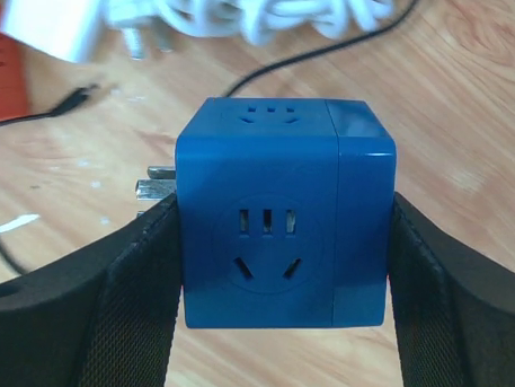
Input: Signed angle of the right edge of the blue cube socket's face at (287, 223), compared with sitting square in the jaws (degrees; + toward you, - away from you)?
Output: -4
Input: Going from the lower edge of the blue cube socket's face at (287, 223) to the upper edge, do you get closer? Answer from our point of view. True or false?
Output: true
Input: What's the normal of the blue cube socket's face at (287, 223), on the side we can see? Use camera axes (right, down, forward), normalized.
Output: (-0.02, 0.40, -0.92)
